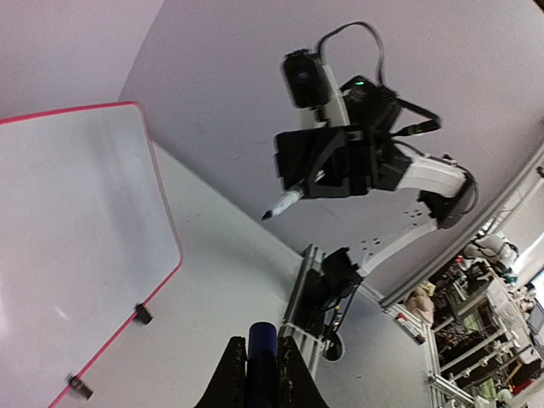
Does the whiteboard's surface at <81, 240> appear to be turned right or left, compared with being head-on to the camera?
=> Right
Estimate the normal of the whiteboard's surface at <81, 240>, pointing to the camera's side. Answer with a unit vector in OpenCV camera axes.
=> x=0.96, y=-0.09, z=-0.27
